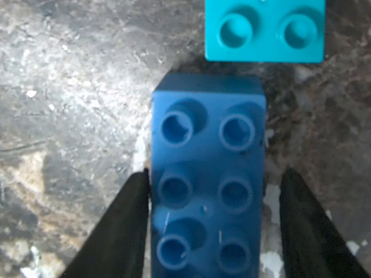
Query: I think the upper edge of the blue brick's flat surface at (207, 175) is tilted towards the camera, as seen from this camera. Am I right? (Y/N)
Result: Y
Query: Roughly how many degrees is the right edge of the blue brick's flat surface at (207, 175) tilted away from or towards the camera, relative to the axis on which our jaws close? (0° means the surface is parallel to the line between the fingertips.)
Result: 1° towards
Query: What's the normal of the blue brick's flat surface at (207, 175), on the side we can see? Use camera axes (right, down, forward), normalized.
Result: x=-0.10, y=0.37, z=-0.92
